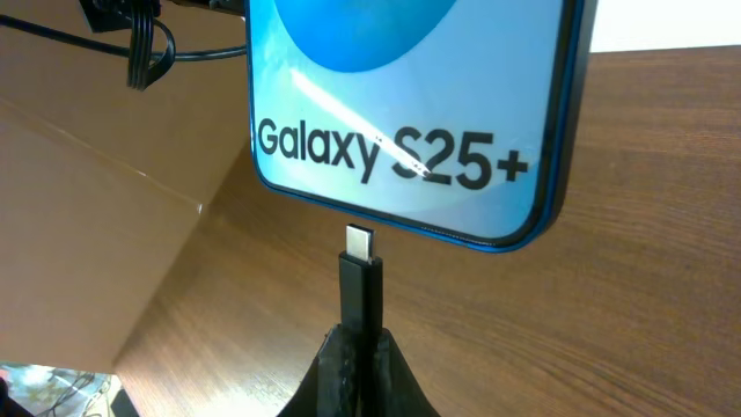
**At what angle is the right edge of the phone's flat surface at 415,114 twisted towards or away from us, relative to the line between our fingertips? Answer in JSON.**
{"direction": "towards", "degrees": 37}

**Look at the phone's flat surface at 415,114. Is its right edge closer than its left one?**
yes

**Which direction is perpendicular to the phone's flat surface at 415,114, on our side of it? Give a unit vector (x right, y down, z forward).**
[-0.61, 0.17, -0.78]

